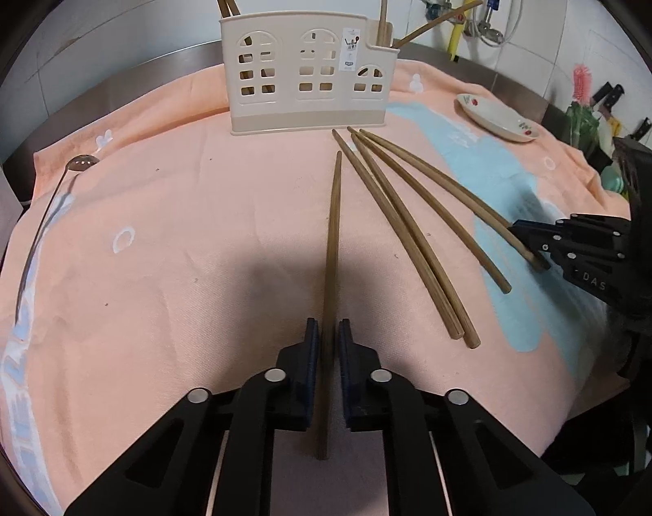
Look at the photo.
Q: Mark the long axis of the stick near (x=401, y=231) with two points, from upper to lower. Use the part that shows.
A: (x=331, y=130) and (x=459, y=338)
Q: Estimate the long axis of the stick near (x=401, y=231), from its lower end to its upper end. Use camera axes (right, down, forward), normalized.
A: [-0.29, -0.79, 0.54]
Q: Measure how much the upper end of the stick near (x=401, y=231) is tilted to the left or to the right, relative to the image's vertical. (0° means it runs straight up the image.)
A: 31° to the left
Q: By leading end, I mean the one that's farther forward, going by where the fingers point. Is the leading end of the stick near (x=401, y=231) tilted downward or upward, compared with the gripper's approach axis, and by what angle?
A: 41° upward
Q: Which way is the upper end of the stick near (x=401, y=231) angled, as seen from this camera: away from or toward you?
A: away from me
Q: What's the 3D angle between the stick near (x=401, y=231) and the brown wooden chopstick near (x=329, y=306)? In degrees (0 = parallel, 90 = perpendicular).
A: 20°
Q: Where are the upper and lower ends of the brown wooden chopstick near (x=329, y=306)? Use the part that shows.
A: (x=337, y=151) and (x=321, y=460)
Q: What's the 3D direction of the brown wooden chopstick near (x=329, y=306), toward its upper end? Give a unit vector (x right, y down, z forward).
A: [0.06, -0.81, 0.59]
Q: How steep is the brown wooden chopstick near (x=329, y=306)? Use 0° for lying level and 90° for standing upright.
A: 0°
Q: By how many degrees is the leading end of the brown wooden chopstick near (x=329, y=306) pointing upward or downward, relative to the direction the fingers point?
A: 40° upward
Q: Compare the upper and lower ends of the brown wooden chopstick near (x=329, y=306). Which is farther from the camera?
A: the upper end
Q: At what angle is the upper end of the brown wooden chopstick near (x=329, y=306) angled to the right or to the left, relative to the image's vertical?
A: 3° to the right
